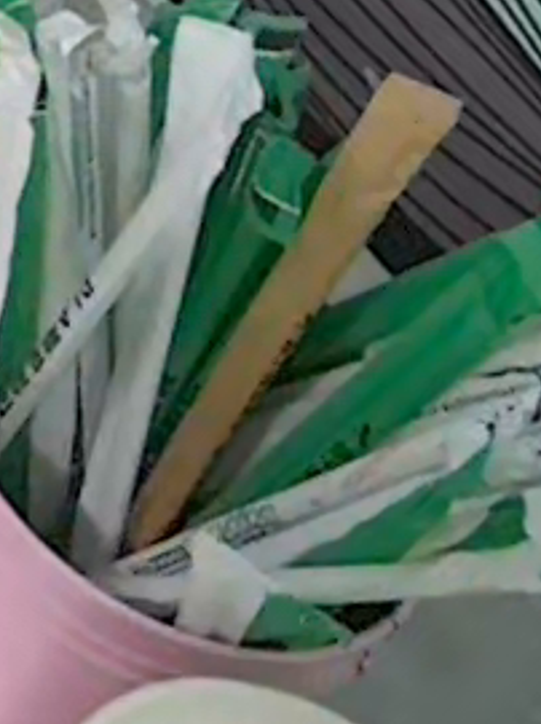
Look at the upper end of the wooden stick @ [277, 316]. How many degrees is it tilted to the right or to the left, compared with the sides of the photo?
right by 33 degrees
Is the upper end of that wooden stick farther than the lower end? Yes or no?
no
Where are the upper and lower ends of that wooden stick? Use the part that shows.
[427, 82] and [131, 544]
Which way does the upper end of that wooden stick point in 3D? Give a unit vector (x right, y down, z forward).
x=0.49, y=-0.75, z=-0.44
